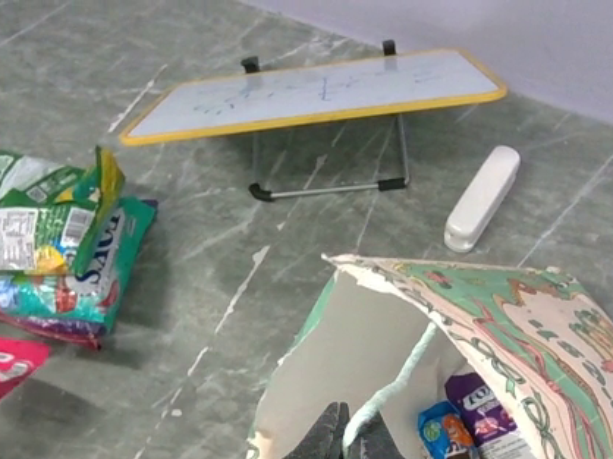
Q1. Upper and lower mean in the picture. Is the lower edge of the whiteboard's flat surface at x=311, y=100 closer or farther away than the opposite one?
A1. Closer

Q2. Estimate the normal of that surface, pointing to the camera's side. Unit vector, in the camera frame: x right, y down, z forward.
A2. [-0.16, -0.91, -0.39]

